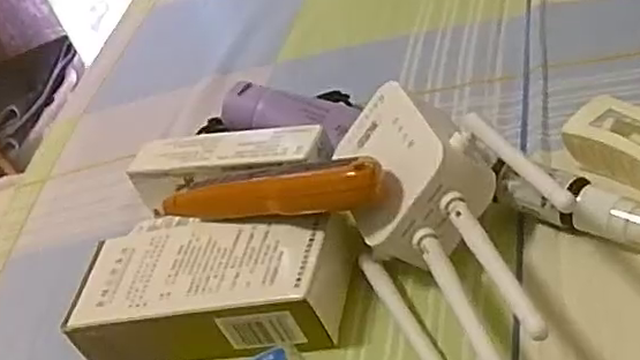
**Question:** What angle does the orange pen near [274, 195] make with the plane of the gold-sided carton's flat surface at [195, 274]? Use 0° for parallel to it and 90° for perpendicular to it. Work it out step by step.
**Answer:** Ends: left [158, 208]; right [391, 185]
Axis, right to left (right, down, forward): (-0.77, 0.07, 0.63)
Other normal: (-0.38, -0.73, -0.57)
Result: 7°.

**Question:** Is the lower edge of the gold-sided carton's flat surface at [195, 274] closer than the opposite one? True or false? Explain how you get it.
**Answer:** Normal (right, down, forward): (-0.38, -0.73, -0.57)
Result: True.

